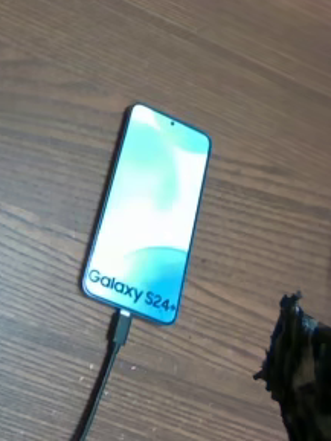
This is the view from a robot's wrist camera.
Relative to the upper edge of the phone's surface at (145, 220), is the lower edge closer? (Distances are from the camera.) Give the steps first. Normal (right, down, forward): x=0.53, y=-0.19, z=-0.83
Result: Yes
